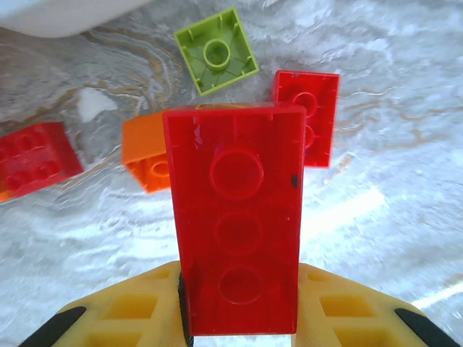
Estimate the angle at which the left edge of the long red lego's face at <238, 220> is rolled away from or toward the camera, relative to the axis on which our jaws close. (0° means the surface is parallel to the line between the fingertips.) Toward the camera by 1°.
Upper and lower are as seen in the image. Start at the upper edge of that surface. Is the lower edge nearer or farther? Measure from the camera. Farther.
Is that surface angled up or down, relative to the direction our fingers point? Up.
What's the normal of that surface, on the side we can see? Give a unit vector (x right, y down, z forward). (-0.01, 0.26, -0.96)
